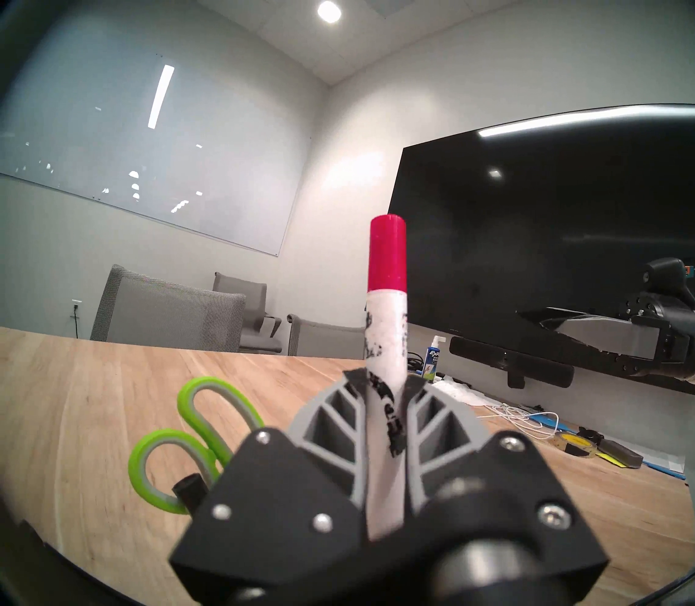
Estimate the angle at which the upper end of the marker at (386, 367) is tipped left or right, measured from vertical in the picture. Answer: 0°.
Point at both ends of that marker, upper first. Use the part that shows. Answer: (387, 214) and (386, 540)
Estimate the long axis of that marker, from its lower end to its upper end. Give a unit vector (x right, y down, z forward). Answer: [0.04, -0.97, 0.24]
